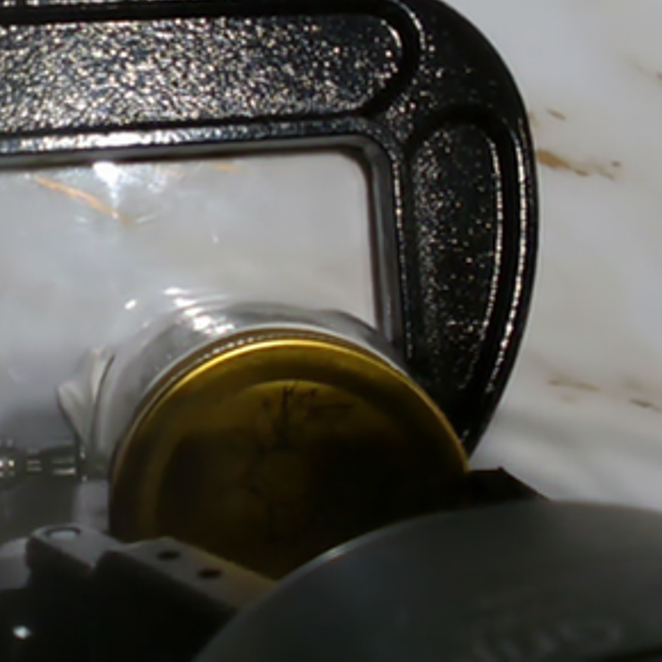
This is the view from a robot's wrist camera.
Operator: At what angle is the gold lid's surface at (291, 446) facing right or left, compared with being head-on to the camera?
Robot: right by 12 degrees
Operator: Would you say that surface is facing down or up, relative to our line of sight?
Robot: down
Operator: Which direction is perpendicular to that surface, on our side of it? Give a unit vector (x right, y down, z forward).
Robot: x=0.24, y=0.11, z=-0.96
